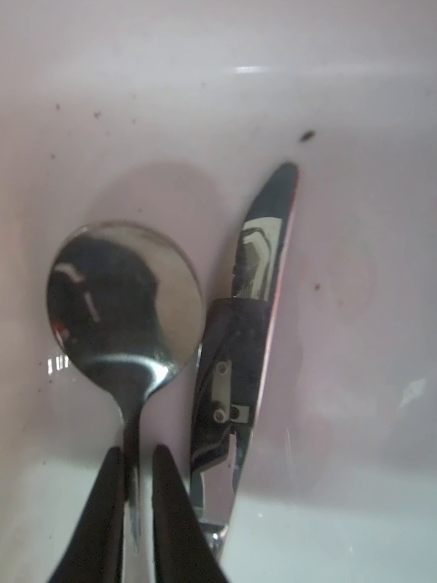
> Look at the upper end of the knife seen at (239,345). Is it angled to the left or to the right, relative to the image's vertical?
Right
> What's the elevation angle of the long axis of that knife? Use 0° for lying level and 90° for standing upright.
1°
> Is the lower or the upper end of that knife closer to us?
Upper
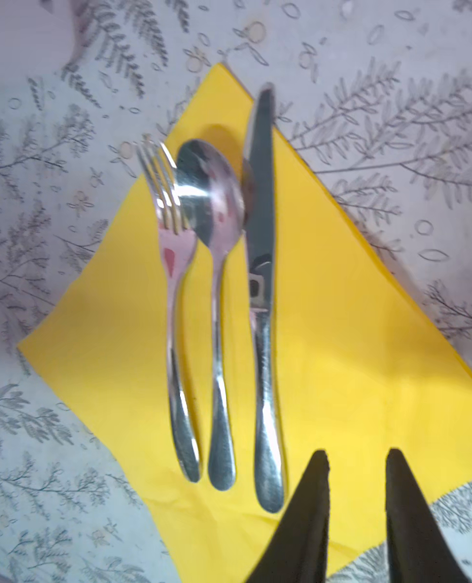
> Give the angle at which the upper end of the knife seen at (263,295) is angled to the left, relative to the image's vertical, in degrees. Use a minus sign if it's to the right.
1
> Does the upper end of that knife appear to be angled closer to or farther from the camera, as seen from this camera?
Closer
